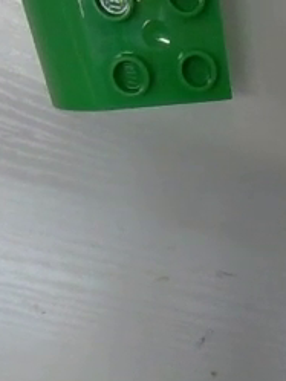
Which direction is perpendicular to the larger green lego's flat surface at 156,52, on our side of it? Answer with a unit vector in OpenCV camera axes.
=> (0.00, 0.28, -0.96)
